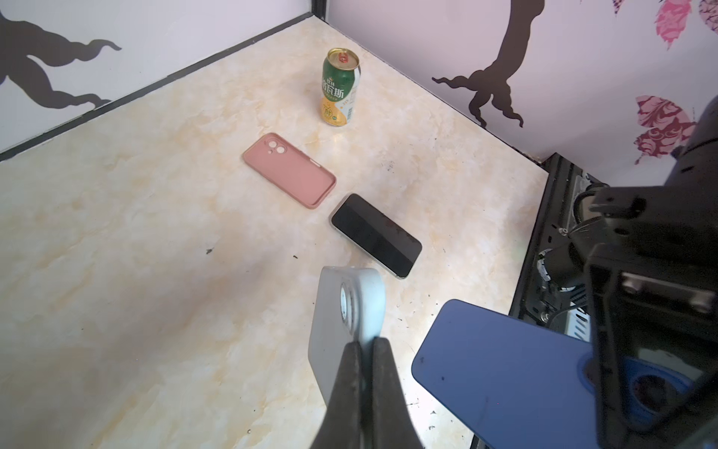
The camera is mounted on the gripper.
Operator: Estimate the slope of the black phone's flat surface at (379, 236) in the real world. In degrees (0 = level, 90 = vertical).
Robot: 2°
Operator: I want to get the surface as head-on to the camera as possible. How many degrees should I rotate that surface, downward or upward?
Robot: Turn it 24° down
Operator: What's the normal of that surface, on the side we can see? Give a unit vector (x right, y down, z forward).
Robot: (0.20, -0.42, -0.88)
